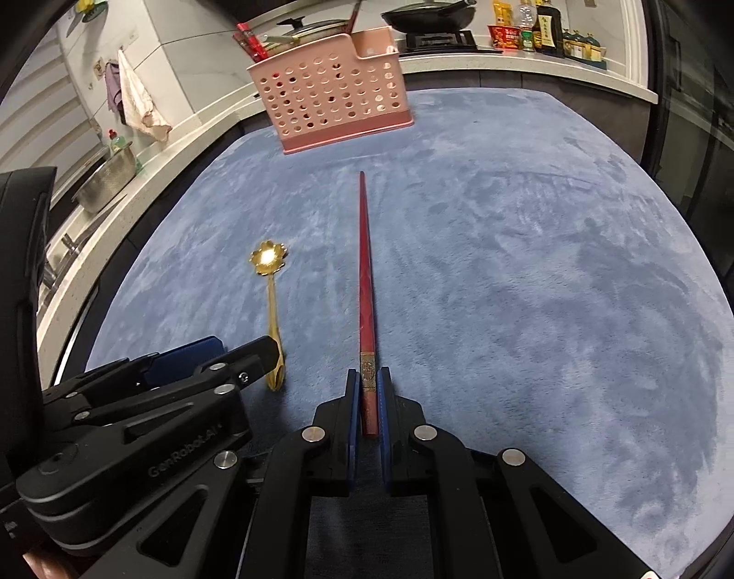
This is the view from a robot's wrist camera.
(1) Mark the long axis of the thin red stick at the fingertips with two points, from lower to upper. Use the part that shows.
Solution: (370, 437) and (362, 171)
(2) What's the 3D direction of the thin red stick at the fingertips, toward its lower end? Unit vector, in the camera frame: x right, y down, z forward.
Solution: [0.02, 0.73, -0.68]
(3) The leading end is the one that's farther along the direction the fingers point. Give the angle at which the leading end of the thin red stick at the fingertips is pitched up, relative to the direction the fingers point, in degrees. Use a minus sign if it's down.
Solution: 36
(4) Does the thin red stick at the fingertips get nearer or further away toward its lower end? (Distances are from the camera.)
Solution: Nearer
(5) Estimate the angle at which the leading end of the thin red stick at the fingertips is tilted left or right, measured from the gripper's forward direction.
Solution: Left by 2°
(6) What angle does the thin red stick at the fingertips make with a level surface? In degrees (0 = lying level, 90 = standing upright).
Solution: 4°
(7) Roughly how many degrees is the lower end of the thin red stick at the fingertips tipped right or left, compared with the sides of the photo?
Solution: Right by 2°
